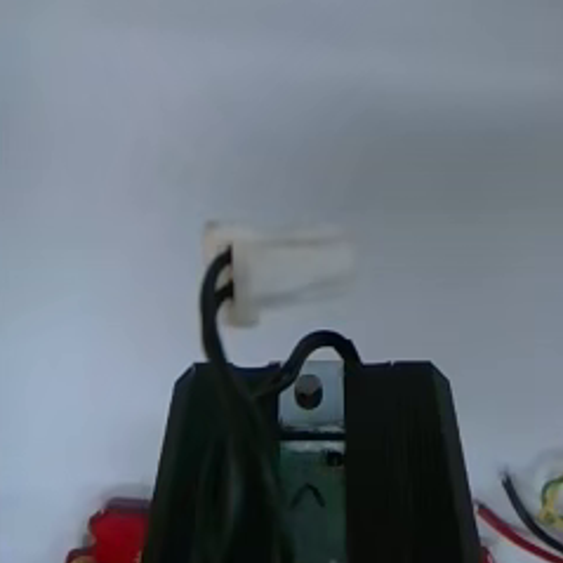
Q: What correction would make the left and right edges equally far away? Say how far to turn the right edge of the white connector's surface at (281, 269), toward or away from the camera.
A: turn it 3° toward the camera
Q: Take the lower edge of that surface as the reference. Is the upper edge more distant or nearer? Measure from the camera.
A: nearer
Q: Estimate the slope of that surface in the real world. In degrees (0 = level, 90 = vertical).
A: 1°
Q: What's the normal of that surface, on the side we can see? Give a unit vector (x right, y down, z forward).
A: x=0.04, y=0.69, z=-0.72
